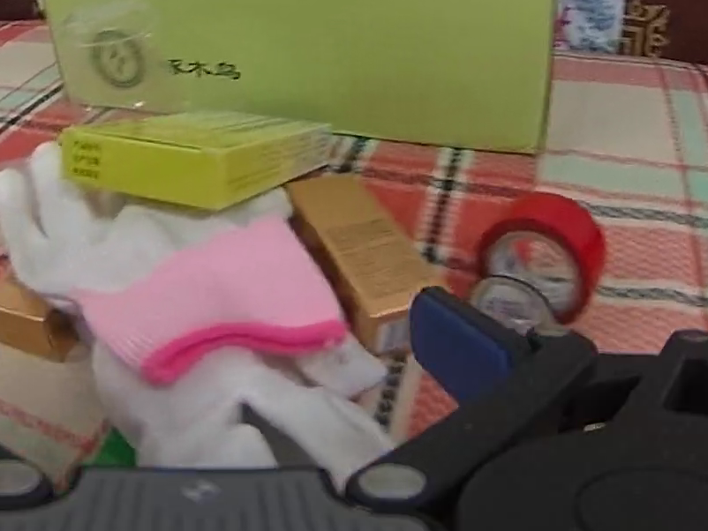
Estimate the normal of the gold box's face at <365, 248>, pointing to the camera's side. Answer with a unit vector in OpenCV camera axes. (0.03, -0.75, -0.67)
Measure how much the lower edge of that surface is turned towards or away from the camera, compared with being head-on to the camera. Towards the camera by 50°.
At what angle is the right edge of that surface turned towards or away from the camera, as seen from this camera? Away from the camera by 3°.
